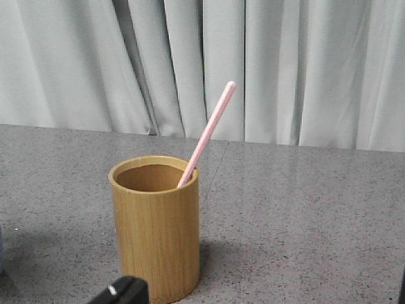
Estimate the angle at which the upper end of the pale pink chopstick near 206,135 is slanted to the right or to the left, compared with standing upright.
26° right

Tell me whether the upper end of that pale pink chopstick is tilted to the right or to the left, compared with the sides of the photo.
right

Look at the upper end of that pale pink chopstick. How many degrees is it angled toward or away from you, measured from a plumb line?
5° toward

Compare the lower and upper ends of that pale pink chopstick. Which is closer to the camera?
upper

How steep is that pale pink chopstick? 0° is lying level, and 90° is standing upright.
64°

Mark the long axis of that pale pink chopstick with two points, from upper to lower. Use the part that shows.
234,82 and 179,188

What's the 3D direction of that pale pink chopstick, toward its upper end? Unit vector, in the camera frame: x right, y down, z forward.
[0.41, -0.80, -0.44]

